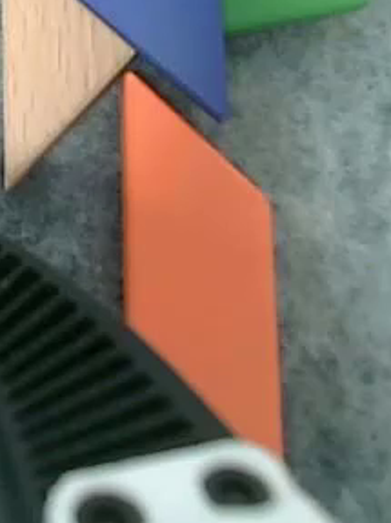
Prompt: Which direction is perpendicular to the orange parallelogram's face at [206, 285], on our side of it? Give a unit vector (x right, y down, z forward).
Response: [0.32, -0.04, -0.95]

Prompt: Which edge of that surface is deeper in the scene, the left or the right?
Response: right

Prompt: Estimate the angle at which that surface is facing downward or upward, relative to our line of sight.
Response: 1 degree up

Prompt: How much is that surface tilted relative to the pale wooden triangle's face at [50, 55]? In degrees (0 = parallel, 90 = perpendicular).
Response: 5 degrees

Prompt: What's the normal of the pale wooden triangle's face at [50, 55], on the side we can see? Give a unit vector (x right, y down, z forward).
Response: [0.27, 0.02, -0.96]

